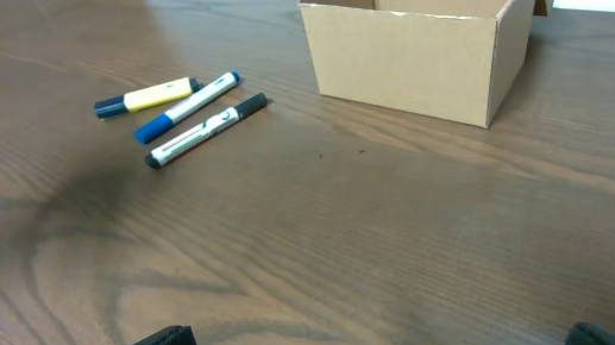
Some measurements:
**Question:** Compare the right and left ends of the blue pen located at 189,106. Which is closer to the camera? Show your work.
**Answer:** Ends: left 138,140; right 237,74
Axis, right to left (right, down, forward): [-0.65, 0.61, -0.44]
Result: Left.

